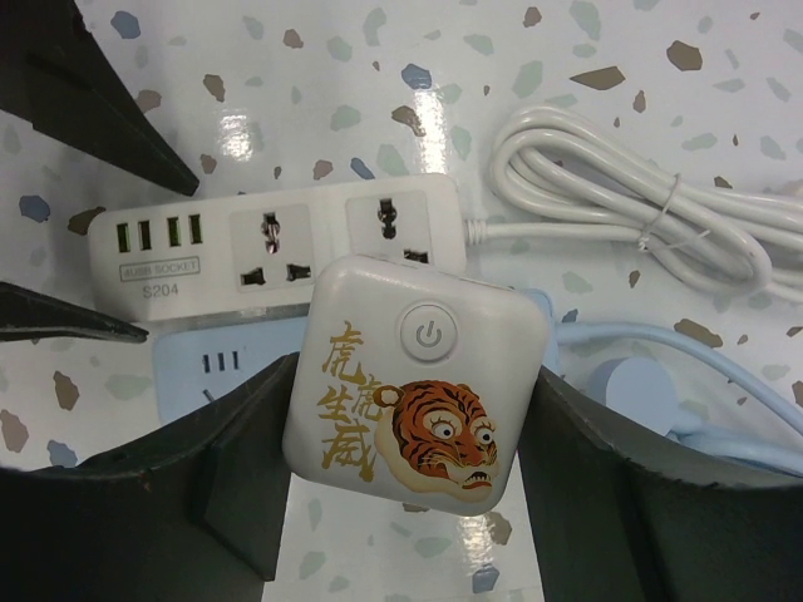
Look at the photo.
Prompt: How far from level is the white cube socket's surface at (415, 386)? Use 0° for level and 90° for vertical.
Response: 9 degrees.

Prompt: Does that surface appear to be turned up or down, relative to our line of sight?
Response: Down.

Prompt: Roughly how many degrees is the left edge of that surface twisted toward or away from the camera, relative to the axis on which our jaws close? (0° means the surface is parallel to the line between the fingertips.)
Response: 1 degree away from the camera.

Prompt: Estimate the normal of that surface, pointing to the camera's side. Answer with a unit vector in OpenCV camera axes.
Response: [-0.03, 0.11, -0.99]

